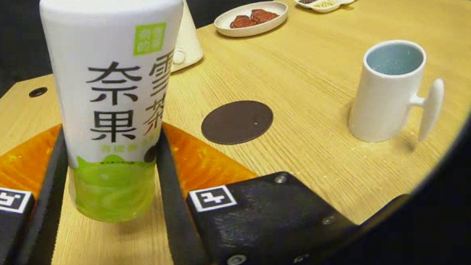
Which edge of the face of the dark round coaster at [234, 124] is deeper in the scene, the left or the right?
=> The left edge
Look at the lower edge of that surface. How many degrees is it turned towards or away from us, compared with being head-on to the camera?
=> 46° towards us
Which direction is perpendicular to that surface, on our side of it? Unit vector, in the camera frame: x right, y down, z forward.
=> (-0.11, -0.69, -0.72)
